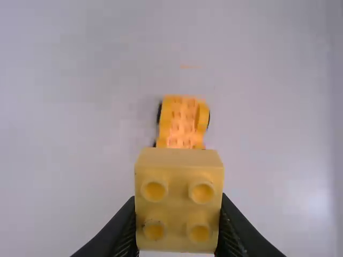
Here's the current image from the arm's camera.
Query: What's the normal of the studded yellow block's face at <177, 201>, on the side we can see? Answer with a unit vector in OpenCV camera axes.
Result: [-0.03, 0.11, -0.99]
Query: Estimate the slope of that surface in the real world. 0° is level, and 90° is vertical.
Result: 20 degrees
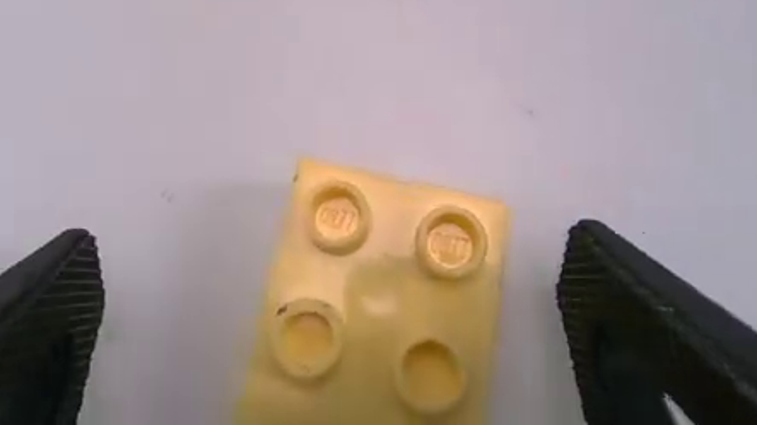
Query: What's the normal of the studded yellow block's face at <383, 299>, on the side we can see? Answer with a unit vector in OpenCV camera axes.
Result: [-0.01, -0.15, -0.99]
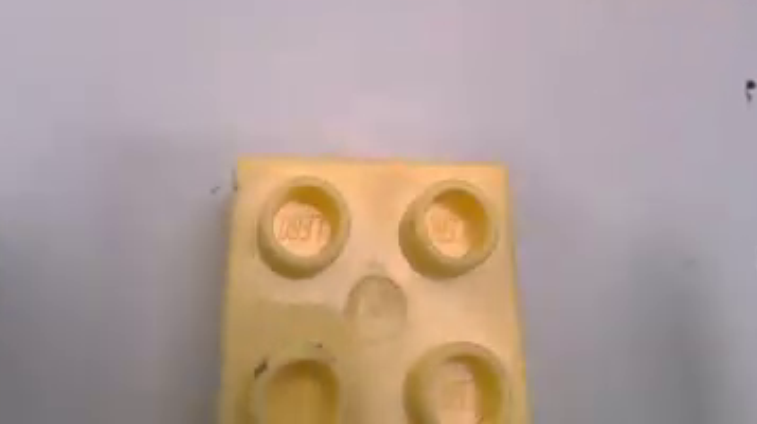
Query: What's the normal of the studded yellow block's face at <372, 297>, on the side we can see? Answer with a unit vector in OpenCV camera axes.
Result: [0.18, -0.18, -0.97]
